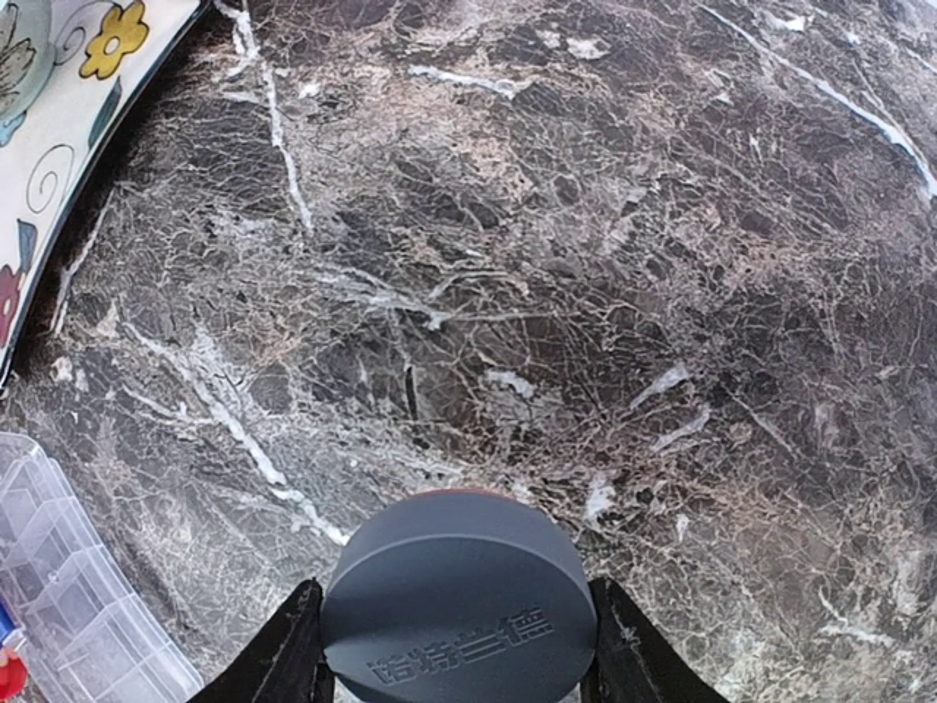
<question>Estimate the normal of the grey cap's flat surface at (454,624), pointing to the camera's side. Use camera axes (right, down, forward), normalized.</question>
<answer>(0.00, 0.12, -0.99)</answer>
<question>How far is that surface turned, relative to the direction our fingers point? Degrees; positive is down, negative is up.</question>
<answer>-19</answer>
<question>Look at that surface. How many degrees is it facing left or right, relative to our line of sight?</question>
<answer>left by 2 degrees</answer>
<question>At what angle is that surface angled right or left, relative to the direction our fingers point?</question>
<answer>left by 1 degree</answer>
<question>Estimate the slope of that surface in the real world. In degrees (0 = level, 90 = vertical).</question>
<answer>13 degrees</answer>
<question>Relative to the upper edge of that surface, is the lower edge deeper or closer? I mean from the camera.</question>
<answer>deeper</answer>
